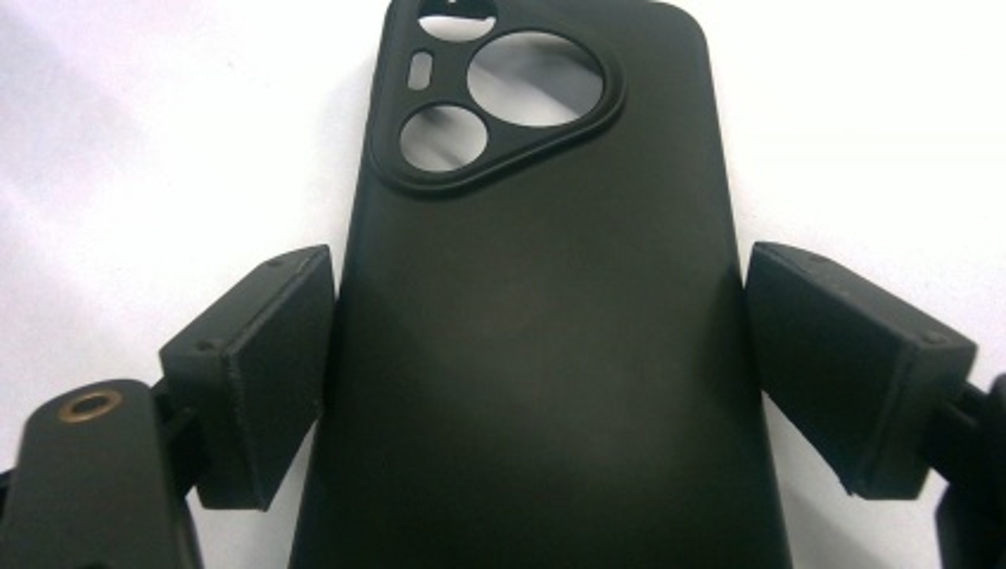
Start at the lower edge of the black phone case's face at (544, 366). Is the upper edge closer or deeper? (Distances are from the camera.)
Deeper
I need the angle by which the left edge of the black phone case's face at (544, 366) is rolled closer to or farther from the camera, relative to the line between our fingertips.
1° farther
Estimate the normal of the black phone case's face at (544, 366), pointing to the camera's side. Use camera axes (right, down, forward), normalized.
(-0.01, -0.39, -0.92)
